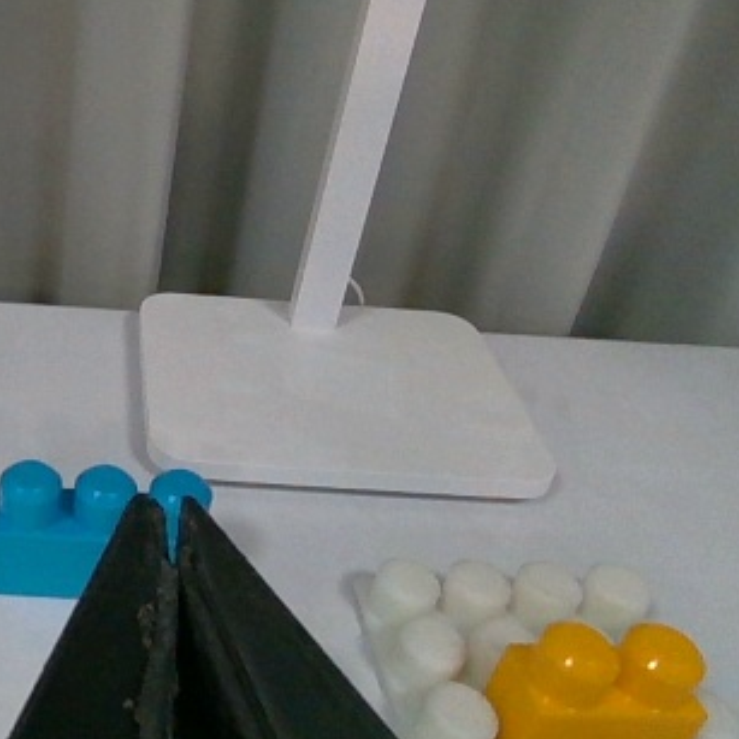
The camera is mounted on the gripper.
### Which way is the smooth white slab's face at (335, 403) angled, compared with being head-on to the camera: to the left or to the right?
to the right

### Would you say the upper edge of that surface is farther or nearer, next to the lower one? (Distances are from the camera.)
farther

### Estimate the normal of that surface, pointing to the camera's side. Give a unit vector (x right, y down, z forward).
[0.22, -0.83, -0.50]

